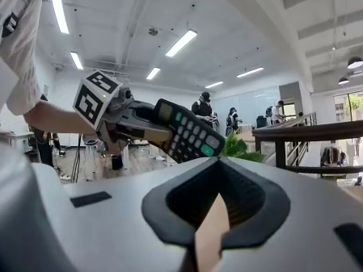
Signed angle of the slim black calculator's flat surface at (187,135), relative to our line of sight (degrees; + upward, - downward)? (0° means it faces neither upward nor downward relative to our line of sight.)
-23
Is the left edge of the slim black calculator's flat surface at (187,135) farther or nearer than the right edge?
Farther.
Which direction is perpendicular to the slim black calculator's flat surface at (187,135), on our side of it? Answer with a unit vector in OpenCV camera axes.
x=-0.58, y=0.32, z=-0.75
